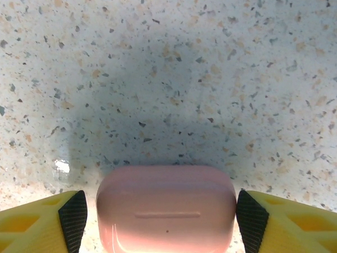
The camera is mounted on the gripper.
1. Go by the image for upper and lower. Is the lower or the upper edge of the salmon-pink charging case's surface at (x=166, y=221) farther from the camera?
the lower edge
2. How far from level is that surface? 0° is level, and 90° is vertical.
3°
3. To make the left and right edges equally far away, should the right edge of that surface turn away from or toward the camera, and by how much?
turn it toward the camera by 4°
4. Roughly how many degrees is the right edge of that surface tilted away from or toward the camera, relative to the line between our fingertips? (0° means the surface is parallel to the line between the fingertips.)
away from the camera by 1°
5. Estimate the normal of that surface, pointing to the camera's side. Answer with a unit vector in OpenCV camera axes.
x=0.06, y=0.19, z=-0.98
